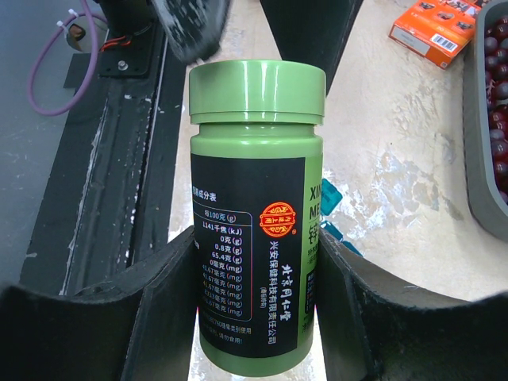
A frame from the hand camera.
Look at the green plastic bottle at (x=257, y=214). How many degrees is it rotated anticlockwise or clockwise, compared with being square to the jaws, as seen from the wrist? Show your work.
Ends: upper (x=254, y=60); lower (x=260, y=376)
Axis, lower to upper (right, down, forward): x=-0.02, y=-0.98, z=-0.19
Fingers: x=0.01, y=-0.76, z=0.65
Result: 1° anticlockwise
